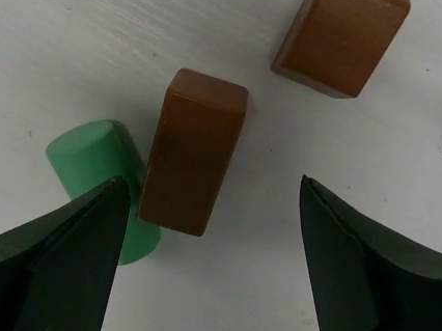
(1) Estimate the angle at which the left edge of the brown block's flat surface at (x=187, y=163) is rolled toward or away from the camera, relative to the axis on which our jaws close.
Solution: away from the camera by 3°
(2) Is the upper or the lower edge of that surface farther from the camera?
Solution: the lower edge
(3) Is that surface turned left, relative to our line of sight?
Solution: yes
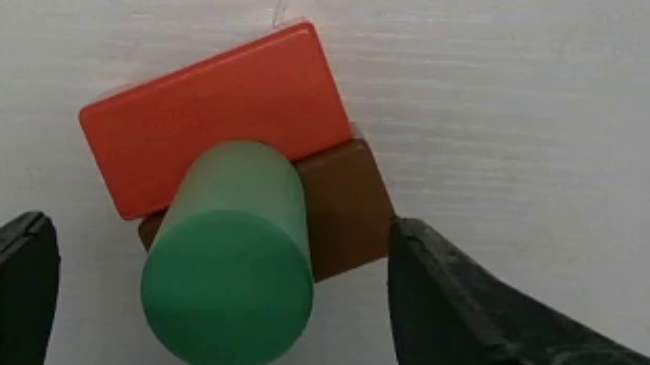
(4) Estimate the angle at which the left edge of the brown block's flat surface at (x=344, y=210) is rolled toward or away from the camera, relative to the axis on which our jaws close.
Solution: away from the camera by 1°
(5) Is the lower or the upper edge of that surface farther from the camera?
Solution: the lower edge
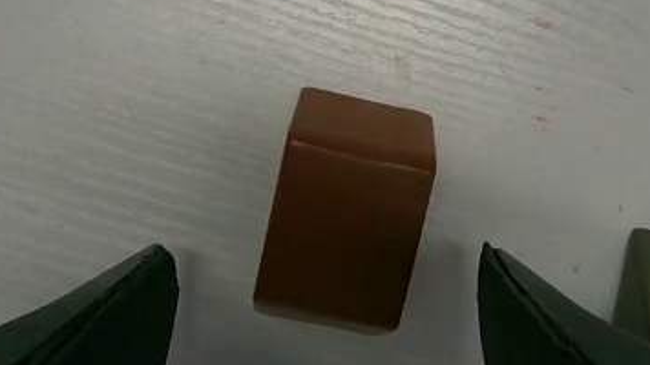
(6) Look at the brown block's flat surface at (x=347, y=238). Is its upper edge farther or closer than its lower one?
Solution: closer
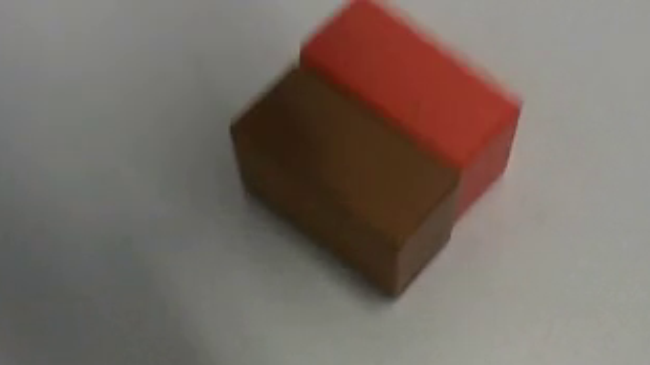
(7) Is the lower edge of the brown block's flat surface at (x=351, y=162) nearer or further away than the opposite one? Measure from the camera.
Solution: nearer
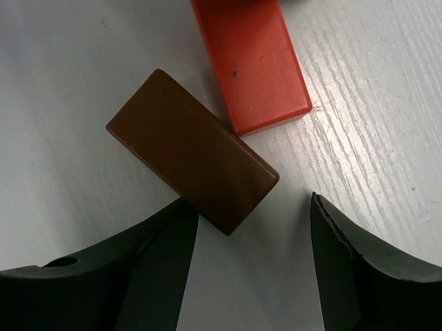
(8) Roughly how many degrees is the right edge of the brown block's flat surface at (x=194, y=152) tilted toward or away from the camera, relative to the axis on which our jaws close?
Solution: away from the camera by 1°
